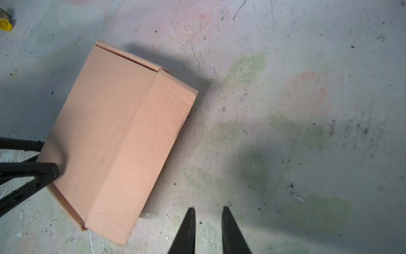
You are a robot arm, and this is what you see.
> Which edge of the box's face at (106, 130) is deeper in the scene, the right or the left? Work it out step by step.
Normal (right, down, forward): (-0.30, -0.19, -0.93)
Result: The left edge
